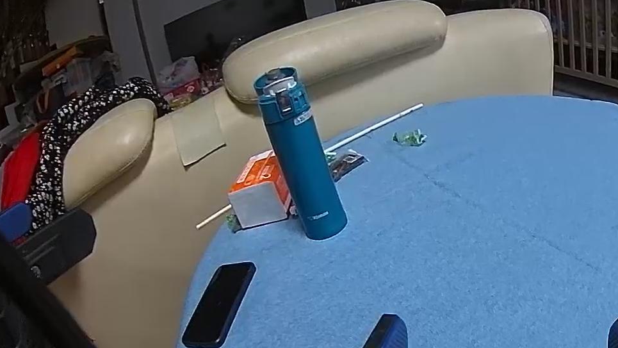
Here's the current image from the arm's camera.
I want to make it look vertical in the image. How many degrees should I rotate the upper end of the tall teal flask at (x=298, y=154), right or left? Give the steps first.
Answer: Ends: upper (x=273, y=69); lower (x=329, y=237)
Result: turn it right by 18 degrees
